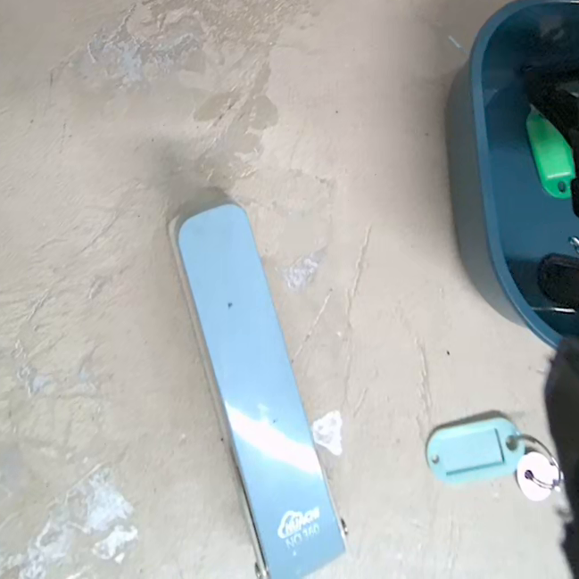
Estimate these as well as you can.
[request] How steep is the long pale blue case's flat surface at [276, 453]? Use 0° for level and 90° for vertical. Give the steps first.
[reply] Normal (right, down, forward): x=0.32, y=0.08, z=-0.95
Up: x=0.12, y=0.00, z=-0.99
Result: 13 degrees
